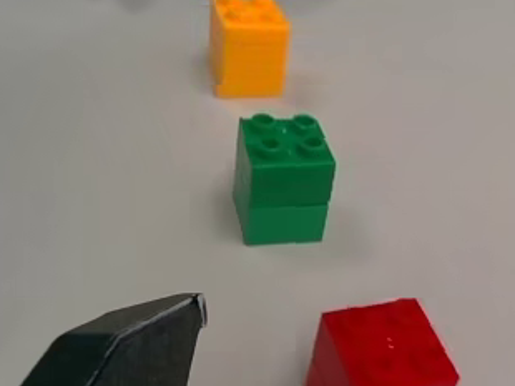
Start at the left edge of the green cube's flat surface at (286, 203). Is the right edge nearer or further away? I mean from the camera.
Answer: Further away
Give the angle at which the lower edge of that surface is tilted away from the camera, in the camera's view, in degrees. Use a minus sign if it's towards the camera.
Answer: 38
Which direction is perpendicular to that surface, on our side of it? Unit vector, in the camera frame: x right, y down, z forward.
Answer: [0.17, 0.59, -0.79]
